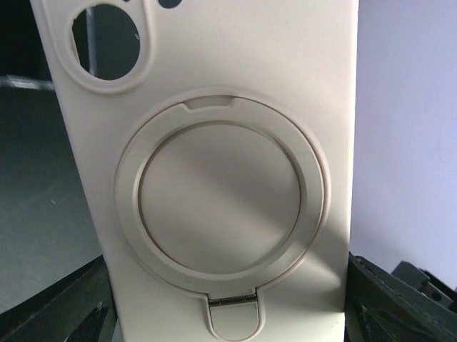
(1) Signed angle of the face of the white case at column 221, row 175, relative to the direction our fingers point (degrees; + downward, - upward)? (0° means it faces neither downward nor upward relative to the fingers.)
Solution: -11
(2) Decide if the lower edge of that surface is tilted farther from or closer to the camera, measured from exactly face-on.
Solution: farther from the camera
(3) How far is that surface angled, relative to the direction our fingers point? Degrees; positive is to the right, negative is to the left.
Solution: 2
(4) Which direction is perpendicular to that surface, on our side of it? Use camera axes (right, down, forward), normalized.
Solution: x=0.02, y=0.24, z=-0.97
